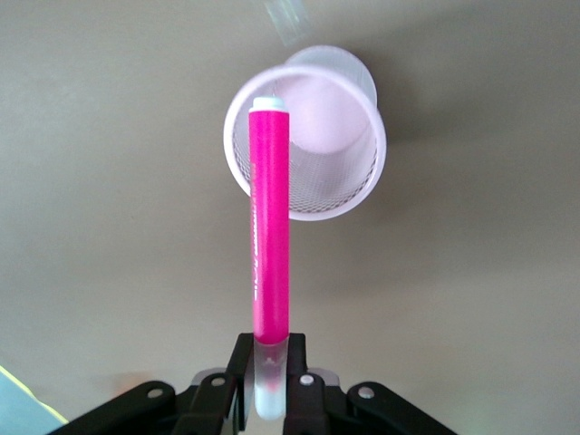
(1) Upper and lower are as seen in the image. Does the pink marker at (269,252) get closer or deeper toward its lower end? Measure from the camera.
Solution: deeper
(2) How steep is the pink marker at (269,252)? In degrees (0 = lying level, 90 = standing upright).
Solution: 22 degrees
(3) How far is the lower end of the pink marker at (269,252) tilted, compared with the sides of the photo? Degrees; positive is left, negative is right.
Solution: -1
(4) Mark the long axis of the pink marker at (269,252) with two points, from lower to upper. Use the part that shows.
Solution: (272,419) and (267,97)
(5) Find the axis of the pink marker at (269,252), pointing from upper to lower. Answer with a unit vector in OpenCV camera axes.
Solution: (0.00, 0.98, 0.21)
